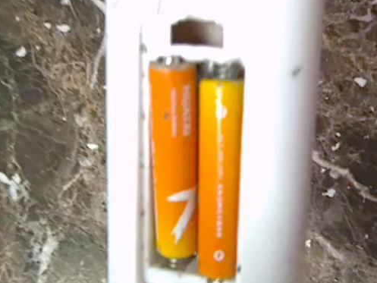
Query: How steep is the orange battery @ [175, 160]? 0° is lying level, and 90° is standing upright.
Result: 33 degrees
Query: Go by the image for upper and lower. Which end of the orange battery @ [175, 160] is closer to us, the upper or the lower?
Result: upper
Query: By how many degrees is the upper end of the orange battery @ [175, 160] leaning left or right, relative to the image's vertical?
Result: left by 2 degrees
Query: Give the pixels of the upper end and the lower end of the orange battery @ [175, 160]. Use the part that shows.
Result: [172, 57] and [178, 263]
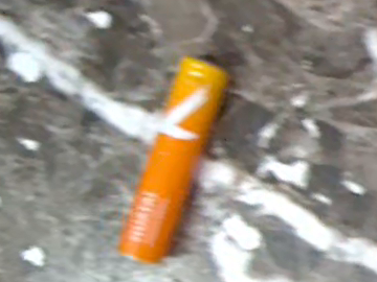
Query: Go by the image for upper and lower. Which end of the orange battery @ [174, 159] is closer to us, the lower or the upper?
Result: upper
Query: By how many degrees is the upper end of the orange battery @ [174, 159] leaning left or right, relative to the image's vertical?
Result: right by 18 degrees
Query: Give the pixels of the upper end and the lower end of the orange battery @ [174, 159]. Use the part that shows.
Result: [207, 61] and [140, 261]
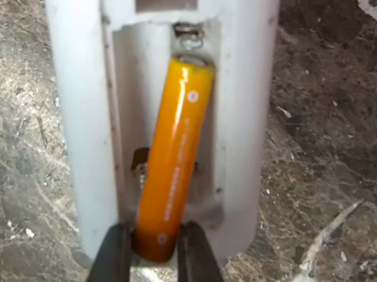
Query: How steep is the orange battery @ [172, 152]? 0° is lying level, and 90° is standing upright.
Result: 9 degrees
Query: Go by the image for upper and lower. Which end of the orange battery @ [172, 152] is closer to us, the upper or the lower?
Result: upper
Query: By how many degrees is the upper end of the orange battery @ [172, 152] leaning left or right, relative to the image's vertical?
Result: right by 13 degrees
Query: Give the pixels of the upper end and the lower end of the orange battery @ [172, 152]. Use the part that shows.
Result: [195, 58] and [147, 259]
